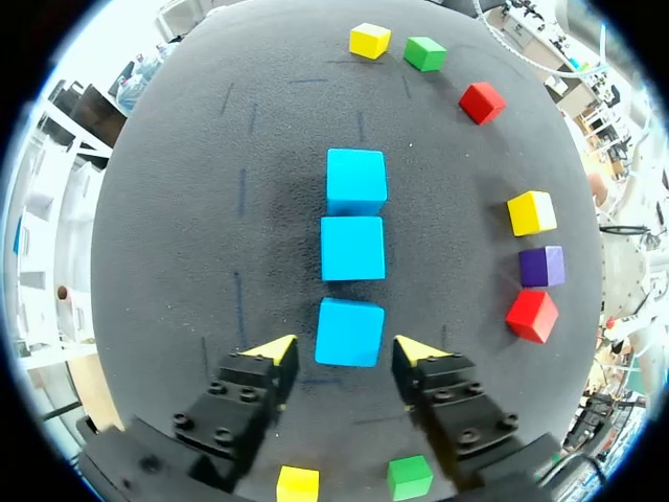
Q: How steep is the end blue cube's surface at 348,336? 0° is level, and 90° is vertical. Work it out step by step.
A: Normal (right, down, forward): [-0.01, -0.12, -0.99]
Up: [0.01, -0.12, -0.99]
Result: 1 degree
